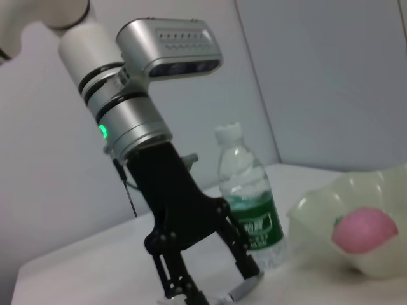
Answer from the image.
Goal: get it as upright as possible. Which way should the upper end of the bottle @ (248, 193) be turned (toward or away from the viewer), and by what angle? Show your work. Ends: upper (223, 125); lower (275, 265)
Axis, lower to upper (right, down, forward): [-0.35, -0.94, -0.01]
Up: [-0.28, -0.95, -0.16]
Result: Turn it toward the viewer by 8°
